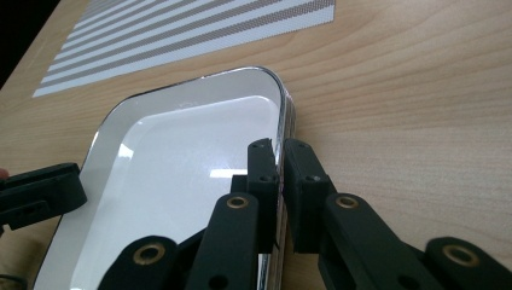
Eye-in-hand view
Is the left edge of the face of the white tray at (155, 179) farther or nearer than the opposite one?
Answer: Farther.
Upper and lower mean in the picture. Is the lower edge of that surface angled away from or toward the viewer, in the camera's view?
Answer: Toward.
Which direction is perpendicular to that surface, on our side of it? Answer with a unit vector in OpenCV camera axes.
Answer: [-0.43, -0.41, -0.81]
